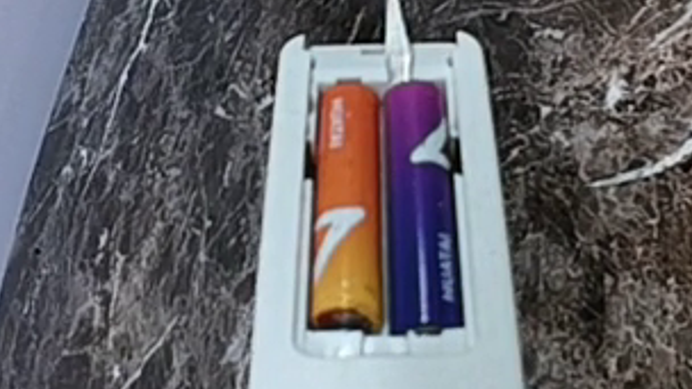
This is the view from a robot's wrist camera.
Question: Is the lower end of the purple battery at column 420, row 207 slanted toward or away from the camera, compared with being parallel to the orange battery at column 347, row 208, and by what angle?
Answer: away from the camera by 1 deg

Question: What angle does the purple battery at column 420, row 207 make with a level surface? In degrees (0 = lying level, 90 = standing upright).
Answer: 5 deg

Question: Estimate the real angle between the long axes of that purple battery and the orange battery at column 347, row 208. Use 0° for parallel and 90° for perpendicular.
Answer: 2 deg

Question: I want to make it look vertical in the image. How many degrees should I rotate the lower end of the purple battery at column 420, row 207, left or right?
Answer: turn it left by 4 deg

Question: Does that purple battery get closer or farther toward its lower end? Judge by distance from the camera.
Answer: closer

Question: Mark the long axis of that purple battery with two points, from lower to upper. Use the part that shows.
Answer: column 428, row 331 and column 412, row 84

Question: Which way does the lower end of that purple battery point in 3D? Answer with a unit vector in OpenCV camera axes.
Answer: [0.00, 0.80, -0.61]

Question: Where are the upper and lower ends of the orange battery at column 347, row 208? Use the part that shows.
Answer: column 347, row 85 and column 347, row 330

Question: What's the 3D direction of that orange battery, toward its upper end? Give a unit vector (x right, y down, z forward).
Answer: [0.00, -0.78, 0.63]

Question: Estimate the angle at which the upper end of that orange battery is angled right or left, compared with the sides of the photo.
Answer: 0 deg

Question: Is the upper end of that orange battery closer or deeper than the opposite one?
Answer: deeper

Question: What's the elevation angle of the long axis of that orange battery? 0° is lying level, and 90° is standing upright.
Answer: 6 deg

